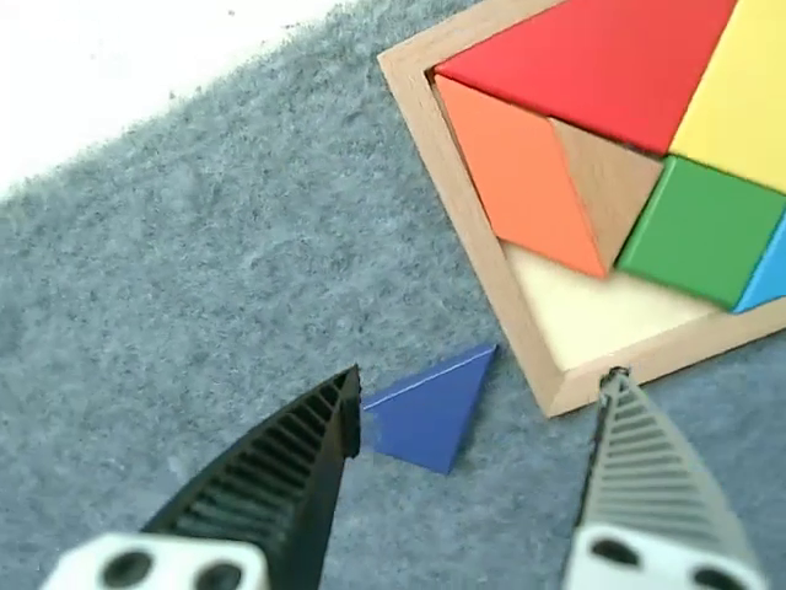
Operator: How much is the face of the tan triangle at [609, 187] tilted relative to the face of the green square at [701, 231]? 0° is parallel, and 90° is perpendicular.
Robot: 1°
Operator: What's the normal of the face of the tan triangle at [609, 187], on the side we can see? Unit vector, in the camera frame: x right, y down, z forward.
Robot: [-0.09, 0.24, -0.97]
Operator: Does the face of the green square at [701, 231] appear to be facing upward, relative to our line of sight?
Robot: no
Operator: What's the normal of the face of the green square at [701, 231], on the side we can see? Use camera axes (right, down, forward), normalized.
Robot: [-0.07, 0.23, -0.97]
